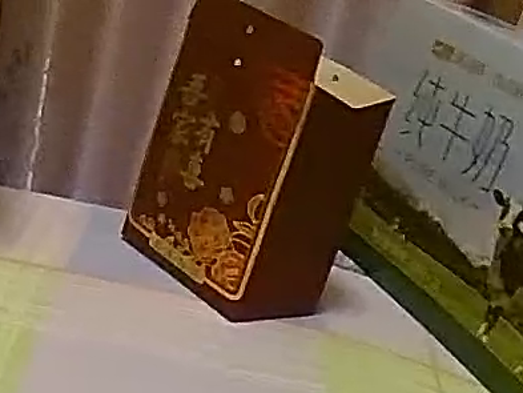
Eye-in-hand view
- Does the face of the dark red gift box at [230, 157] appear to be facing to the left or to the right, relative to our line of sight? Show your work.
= Normal (right, down, forward): [-0.70, 0.01, -0.71]
Result: left
